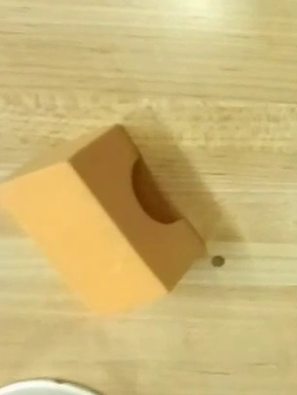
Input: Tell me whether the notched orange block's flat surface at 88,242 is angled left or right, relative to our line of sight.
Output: left
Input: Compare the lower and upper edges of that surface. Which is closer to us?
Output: upper
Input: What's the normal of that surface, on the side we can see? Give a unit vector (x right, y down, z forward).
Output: x=-0.42, y=0.47, z=-0.78
